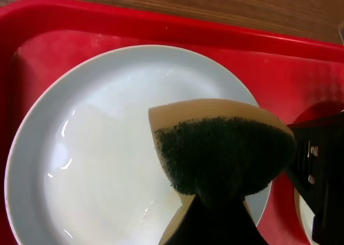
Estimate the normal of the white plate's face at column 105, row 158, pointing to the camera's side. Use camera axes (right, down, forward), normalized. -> (0.21, 0.02, -0.98)
